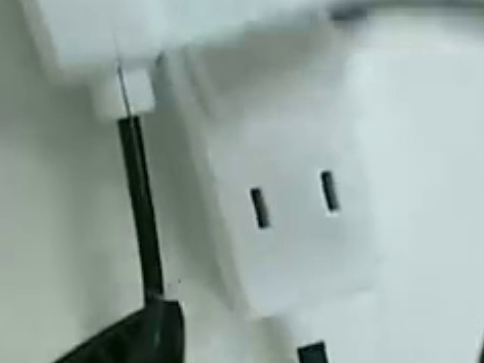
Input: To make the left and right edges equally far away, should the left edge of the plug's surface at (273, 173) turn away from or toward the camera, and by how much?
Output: Turn it away from the camera by 12°.
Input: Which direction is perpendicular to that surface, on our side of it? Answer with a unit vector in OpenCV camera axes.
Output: [0.18, -0.02, -0.98]
